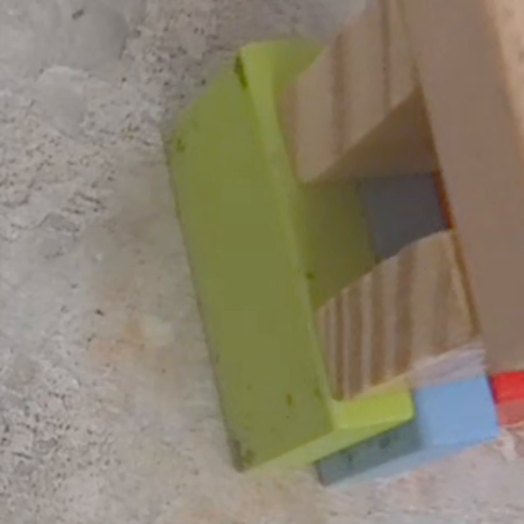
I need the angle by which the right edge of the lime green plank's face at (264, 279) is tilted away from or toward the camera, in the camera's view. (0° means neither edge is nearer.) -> Toward the camera by 56 deg.
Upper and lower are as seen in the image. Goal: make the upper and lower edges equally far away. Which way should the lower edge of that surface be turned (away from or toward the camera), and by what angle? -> Turn it toward the camera by 7 deg.
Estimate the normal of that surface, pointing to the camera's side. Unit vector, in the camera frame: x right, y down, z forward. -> x=-0.82, y=0.06, z=-0.56
